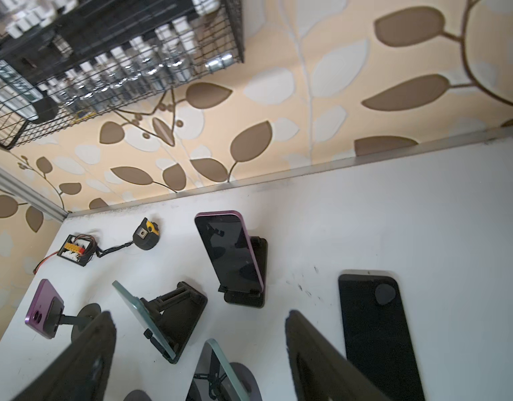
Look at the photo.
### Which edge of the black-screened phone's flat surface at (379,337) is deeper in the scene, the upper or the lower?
the upper edge

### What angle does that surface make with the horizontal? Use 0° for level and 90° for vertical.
2 degrees

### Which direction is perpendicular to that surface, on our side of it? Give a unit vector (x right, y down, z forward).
(-0.29, -0.54, -0.79)

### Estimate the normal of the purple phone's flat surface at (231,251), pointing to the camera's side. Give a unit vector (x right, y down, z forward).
(-0.18, 0.57, -0.80)

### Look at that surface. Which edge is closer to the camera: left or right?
the right edge

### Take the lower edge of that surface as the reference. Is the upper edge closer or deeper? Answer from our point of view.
closer

